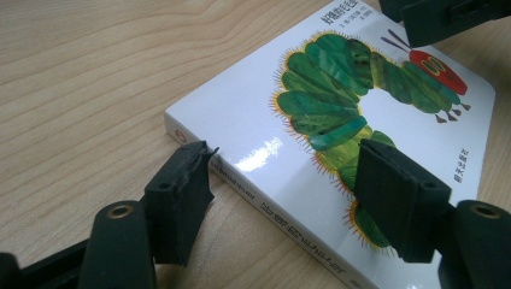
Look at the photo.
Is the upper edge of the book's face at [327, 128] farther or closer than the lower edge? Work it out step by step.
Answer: Normal (right, down, forward): (0.23, -0.50, -0.83)
Result: Farther
